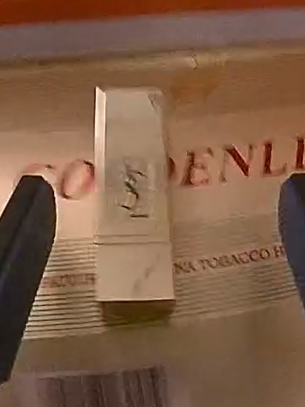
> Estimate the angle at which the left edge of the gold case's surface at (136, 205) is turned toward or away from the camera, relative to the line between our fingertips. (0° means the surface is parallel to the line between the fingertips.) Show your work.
Normal (right, down, forward): (0.05, -0.40, -0.92)
Line between the fingertips: (1.00, 0.01, -0.02)
Result: 4° toward
